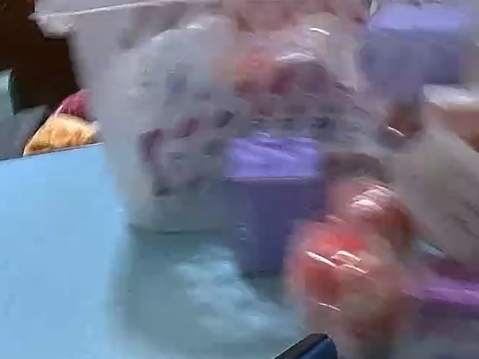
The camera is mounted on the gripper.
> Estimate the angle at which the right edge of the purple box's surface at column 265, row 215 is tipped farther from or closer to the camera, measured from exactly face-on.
closer to the camera by 5°
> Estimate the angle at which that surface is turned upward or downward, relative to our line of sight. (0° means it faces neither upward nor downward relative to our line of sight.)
downward by 32°
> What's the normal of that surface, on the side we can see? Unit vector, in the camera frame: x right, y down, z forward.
[-0.12, 0.47, -0.88]
